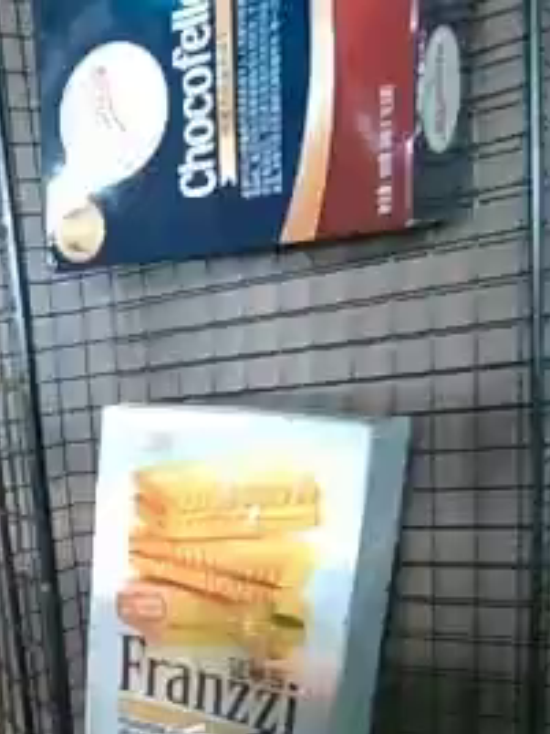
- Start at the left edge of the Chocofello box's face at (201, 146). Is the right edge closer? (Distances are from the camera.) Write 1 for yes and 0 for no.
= 1
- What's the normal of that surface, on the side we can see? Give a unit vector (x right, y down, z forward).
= x=-0.39, y=0.13, z=-0.91
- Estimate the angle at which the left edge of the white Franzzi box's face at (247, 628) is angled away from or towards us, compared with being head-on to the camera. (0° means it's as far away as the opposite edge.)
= 27 degrees away
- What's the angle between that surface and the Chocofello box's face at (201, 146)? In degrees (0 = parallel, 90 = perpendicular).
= 6 degrees
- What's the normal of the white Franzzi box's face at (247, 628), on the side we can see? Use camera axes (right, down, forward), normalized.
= x=-0.42, y=0.03, z=-0.91
